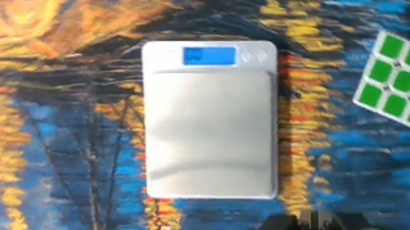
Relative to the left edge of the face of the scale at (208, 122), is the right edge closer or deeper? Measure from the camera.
Closer
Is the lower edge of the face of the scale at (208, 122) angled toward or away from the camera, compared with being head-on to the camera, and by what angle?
13° away
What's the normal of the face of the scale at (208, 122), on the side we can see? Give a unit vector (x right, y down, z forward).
(-0.26, 0.20, -0.95)
